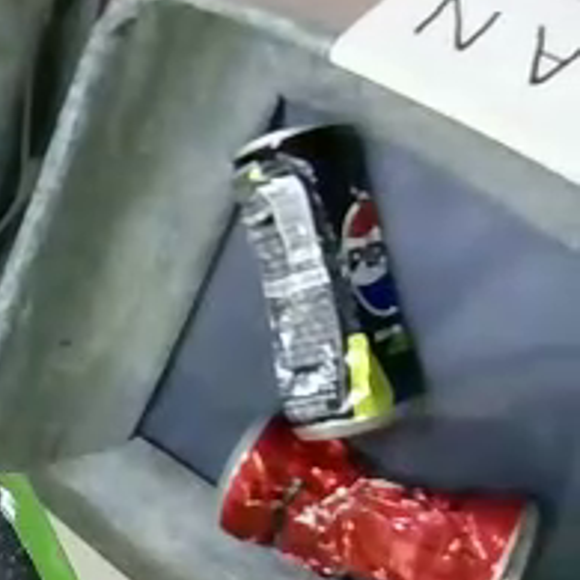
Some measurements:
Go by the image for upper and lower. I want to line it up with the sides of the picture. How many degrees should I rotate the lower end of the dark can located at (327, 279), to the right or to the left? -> turn it left by 14°
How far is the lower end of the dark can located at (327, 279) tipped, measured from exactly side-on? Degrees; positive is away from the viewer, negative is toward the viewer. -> -1
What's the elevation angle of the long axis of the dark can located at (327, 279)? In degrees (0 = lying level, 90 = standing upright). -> 1°
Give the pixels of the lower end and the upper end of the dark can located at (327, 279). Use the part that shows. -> (361, 432) and (285, 128)
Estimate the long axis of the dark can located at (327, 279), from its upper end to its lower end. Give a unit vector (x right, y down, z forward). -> x=0.26, y=0.97, z=-0.01
